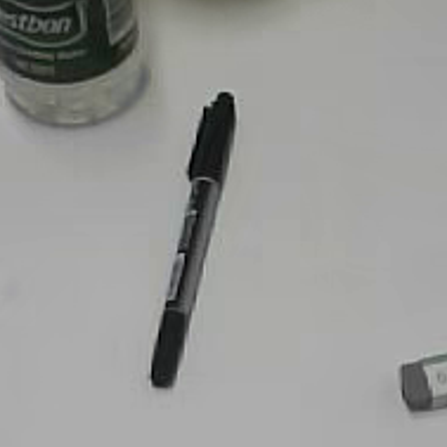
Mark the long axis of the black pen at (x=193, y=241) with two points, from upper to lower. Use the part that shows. (x=225, y=92) and (x=161, y=387)
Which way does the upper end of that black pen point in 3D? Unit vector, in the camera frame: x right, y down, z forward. (0.15, -0.76, 0.63)
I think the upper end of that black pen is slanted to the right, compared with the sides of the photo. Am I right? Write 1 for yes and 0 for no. 1
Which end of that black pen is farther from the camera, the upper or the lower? upper
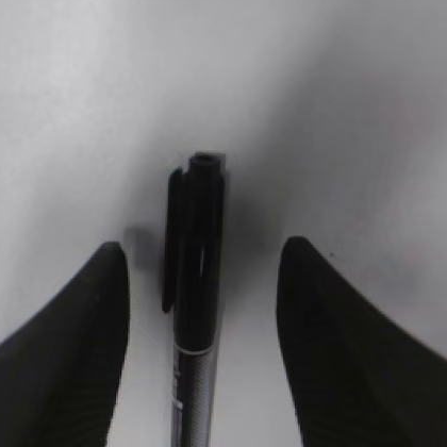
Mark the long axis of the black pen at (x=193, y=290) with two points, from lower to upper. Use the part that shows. (x=192, y=446) and (x=194, y=153)
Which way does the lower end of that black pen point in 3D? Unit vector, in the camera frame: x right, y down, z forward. (-0.02, 0.92, 0.39)
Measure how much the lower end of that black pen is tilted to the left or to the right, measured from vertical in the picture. 0 degrees
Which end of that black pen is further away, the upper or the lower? lower
